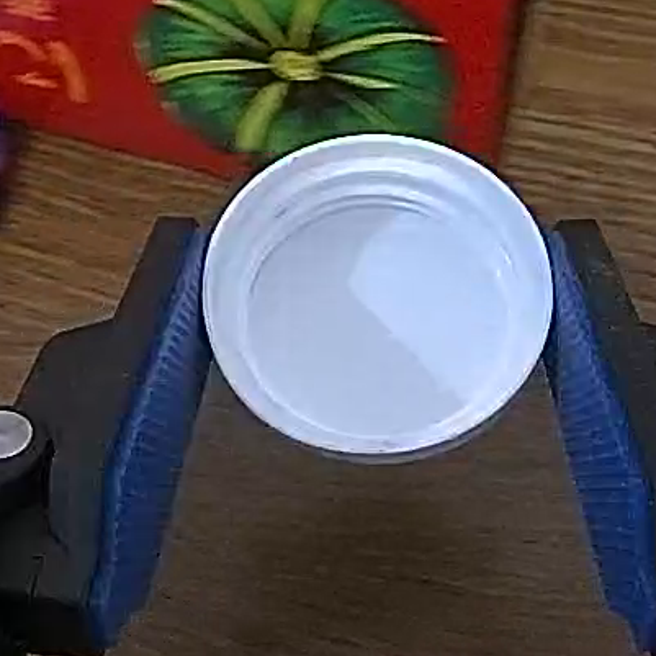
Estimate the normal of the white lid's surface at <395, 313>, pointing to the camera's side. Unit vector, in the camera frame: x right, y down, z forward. (-0.12, -0.35, -0.93)
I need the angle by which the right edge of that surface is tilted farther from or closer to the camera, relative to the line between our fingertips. 5 degrees closer to the camera
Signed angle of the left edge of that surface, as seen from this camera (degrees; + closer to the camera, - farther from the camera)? -4
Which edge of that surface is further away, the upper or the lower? the upper edge
